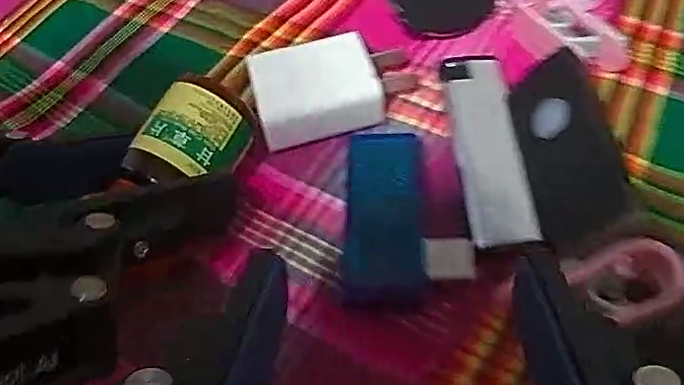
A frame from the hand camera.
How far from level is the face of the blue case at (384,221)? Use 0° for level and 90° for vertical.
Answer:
4 deg
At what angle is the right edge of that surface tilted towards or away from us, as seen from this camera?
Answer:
0 deg
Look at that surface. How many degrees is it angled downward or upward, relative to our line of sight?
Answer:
33 deg up
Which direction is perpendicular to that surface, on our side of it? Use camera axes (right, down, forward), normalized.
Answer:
x=-0.05, y=-0.59, z=-0.81
